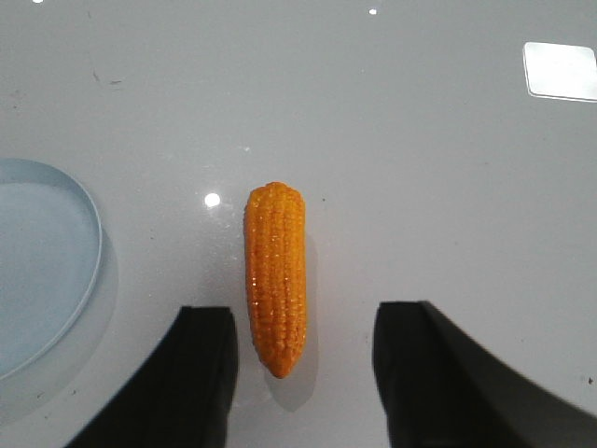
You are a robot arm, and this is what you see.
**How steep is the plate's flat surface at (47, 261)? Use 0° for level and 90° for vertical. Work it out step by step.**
Normal (right, down, forward): (0.00, -0.47, -0.88)
Up: (0.00, -0.47, -0.88)
Result: 0°

